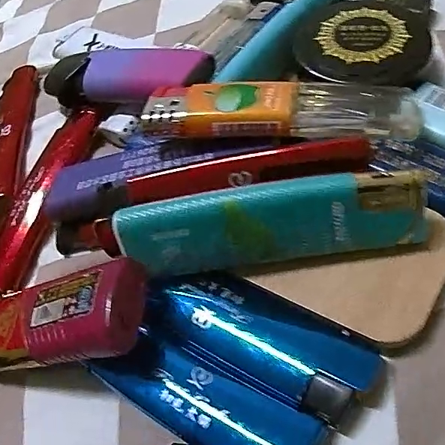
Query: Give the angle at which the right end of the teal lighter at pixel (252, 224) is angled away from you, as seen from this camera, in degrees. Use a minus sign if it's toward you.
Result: -10
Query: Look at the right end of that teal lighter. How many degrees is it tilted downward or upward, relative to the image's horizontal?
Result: upward by 7 degrees
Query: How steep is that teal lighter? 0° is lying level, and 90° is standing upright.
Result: 3 degrees
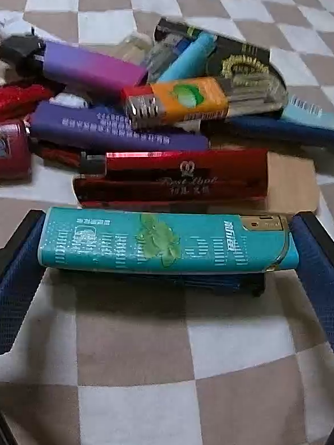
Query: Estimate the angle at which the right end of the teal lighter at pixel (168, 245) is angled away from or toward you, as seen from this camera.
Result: away from me by 4 degrees
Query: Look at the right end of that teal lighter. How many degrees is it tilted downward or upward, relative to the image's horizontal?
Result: downward by 2 degrees
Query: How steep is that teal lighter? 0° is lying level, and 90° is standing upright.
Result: 5 degrees
